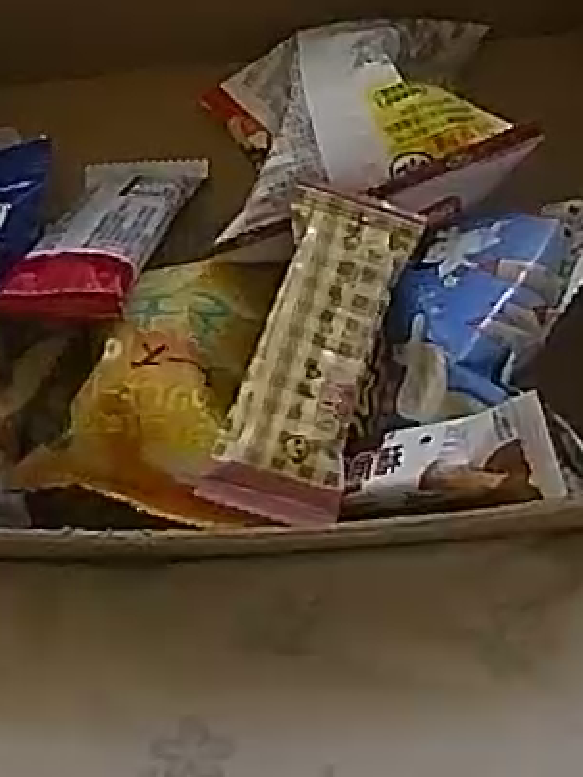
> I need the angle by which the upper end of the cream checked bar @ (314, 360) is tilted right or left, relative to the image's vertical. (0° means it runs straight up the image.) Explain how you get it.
Ends: upper (362, 196); lower (267, 524)
Result: right by 16°
